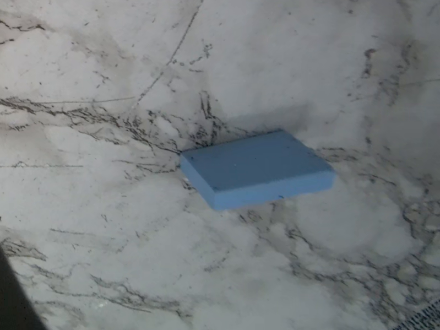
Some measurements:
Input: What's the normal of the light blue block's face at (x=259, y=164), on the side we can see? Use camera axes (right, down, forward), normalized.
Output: x=0.13, y=-0.67, z=-0.73
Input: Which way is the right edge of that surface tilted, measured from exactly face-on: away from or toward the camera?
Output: away from the camera
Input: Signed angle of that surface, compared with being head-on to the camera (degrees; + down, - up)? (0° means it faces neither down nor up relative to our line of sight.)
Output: -44
